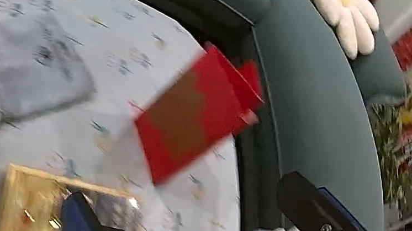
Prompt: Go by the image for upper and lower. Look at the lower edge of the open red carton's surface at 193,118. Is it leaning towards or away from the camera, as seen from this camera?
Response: Away from the camera.

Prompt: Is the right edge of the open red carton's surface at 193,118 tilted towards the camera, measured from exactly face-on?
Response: Yes.

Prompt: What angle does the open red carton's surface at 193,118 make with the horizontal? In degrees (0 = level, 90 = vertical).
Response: 88°.

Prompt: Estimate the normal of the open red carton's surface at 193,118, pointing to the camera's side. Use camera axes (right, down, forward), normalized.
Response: x=-0.59, y=0.12, z=-0.80

